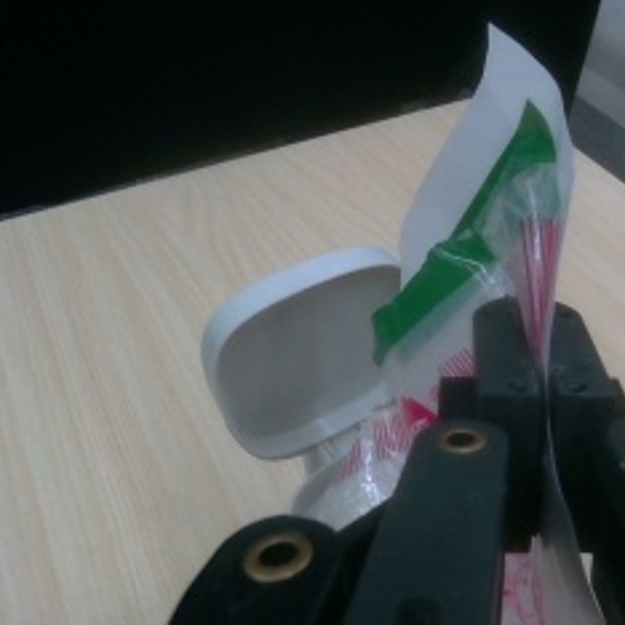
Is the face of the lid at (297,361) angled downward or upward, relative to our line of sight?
Down.
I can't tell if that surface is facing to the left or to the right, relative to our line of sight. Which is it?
Right.
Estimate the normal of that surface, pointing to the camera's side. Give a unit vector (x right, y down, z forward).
x=0.47, y=0.59, z=-0.65
